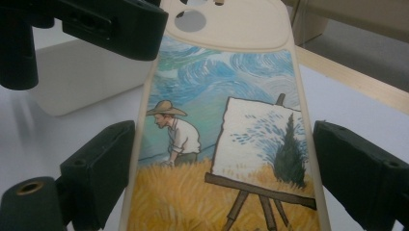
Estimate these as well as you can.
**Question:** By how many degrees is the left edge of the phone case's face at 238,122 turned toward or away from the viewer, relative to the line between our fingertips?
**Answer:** toward the viewer by 1°

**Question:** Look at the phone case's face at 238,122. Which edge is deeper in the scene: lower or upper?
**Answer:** the upper edge

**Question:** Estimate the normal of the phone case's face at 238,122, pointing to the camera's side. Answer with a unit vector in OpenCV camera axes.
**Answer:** [0.02, -0.44, -0.90]

